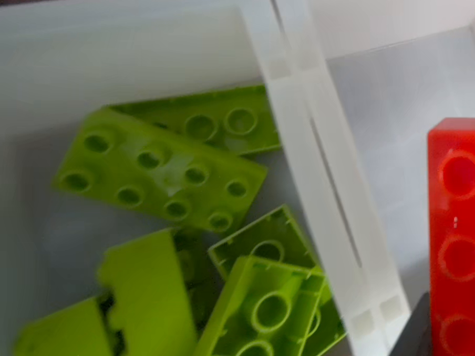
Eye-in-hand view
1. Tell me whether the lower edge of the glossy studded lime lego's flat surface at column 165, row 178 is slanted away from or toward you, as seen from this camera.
Away
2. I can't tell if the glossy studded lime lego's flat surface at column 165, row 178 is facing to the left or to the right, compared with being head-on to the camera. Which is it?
Left
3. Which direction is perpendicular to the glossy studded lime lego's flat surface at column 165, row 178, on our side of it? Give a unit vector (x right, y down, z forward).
[-0.15, 0.31, -0.94]
